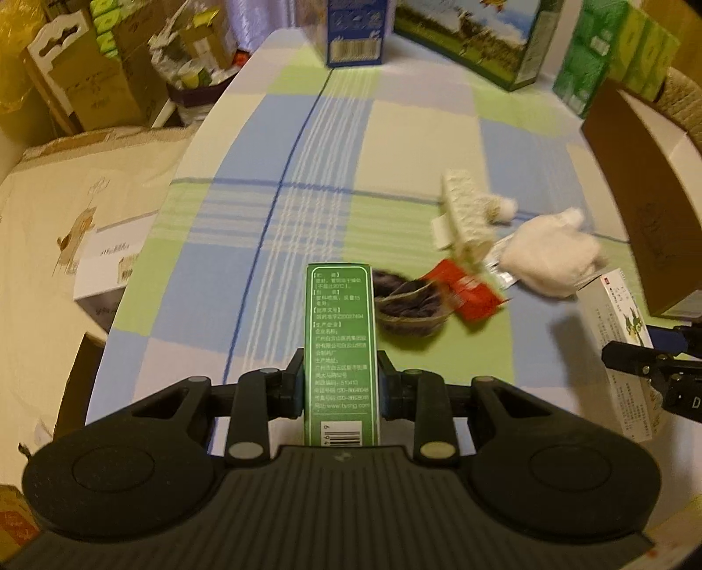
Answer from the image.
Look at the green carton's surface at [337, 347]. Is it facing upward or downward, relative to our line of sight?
Upward.
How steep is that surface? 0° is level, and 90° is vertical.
1 degree.
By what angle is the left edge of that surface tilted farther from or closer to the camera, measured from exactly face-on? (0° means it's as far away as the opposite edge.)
0 degrees.
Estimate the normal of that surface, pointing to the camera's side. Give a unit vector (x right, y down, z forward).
x=0.04, y=-0.43, z=-0.90
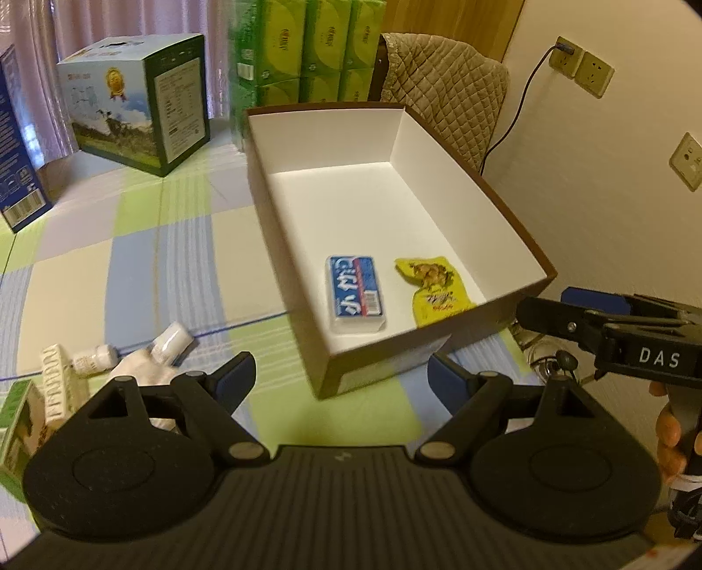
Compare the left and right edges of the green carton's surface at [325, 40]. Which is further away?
The right edge.
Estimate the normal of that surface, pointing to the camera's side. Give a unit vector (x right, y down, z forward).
x=0.67, y=0.66, z=-0.34
